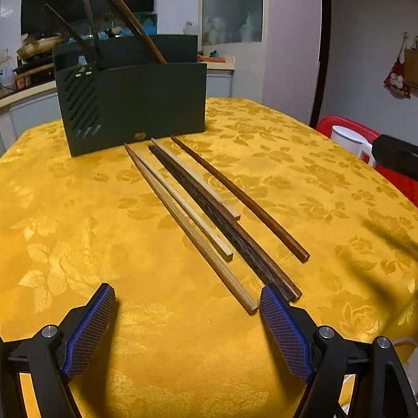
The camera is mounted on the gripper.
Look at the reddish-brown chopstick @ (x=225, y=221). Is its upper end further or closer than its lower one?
further
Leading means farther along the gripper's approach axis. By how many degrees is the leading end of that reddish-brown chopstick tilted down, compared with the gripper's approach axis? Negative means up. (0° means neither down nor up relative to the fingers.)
-27
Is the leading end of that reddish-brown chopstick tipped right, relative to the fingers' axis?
no
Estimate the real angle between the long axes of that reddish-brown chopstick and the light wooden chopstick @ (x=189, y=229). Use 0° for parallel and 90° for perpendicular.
2 deg
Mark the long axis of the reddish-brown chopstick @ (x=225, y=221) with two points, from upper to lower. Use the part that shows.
(x=151, y=145) and (x=295, y=301)
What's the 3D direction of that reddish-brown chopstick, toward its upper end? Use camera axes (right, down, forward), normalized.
x=-0.50, y=-0.55, z=0.67
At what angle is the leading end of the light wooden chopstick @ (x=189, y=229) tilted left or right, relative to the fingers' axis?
30 deg left
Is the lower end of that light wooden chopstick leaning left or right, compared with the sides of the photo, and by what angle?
38 deg right
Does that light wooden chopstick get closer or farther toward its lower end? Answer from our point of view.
closer
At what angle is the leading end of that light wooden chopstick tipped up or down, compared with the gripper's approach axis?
27 deg up
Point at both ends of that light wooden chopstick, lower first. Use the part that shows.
(x=254, y=313) and (x=124, y=145)
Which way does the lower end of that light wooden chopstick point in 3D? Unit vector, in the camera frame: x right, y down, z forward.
x=0.52, y=0.54, z=-0.66
